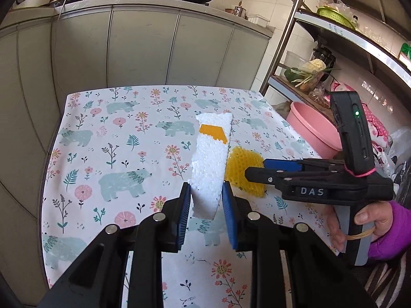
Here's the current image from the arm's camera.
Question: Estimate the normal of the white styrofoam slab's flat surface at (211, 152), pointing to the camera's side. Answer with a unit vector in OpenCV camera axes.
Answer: x=-0.07, y=-0.31, z=-0.95

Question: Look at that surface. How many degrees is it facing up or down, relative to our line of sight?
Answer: Up by 18 degrees

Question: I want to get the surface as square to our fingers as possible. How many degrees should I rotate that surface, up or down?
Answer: Turn it down by 36 degrees

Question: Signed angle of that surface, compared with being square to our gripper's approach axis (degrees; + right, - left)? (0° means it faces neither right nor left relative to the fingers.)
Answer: -5

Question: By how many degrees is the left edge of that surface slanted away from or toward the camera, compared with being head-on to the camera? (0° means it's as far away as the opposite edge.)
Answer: Away by 2 degrees

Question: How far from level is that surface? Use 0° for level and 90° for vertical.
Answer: 32 degrees

